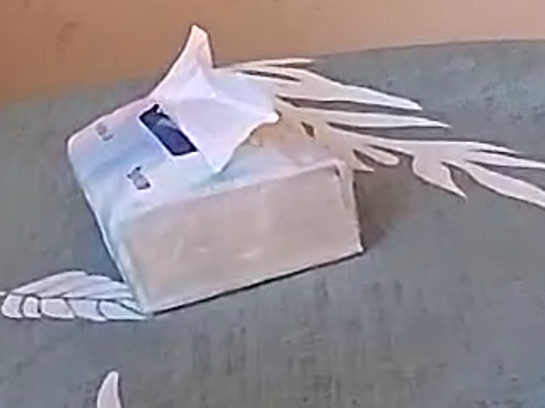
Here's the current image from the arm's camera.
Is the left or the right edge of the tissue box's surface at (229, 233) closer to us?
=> left
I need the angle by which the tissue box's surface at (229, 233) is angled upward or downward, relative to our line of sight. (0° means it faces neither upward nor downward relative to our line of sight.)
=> 17° down
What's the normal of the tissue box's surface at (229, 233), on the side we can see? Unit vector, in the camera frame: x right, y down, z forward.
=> x=0.29, y=0.26, z=-0.92
